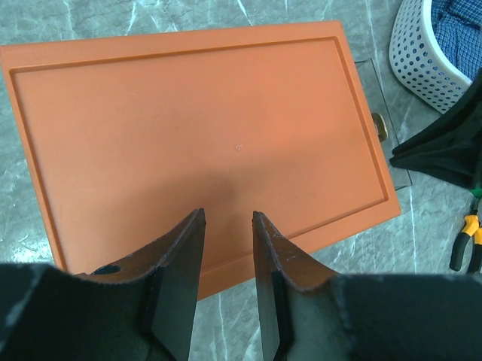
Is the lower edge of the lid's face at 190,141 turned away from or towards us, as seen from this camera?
towards us

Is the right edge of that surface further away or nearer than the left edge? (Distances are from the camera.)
further away

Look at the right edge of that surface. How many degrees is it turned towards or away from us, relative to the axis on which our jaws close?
20 degrees away from us

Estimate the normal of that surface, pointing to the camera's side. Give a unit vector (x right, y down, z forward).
x=0.34, y=-0.13, z=-0.93

